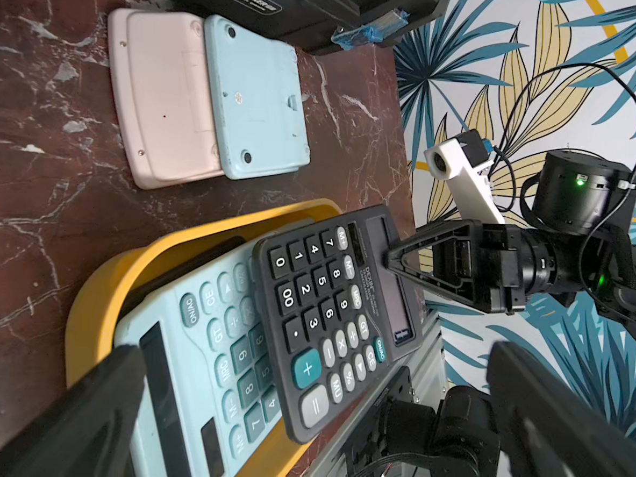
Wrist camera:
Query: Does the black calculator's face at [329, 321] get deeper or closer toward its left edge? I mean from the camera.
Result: closer
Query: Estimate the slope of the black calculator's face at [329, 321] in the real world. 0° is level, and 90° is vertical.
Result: 16°
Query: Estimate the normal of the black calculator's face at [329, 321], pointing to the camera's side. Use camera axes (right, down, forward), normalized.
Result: [0.67, -0.15, -0.72]
